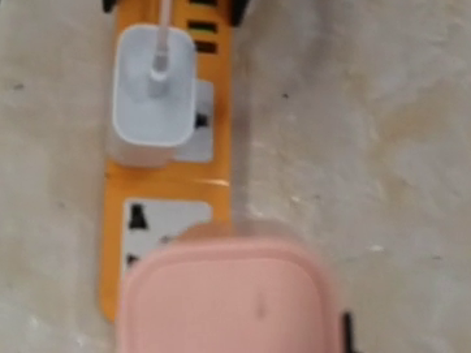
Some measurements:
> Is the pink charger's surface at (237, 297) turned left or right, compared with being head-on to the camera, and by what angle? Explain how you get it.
Normal (right, down, forward): x=-0.04, y=-0.12, z=-0.99
Result: 2° left
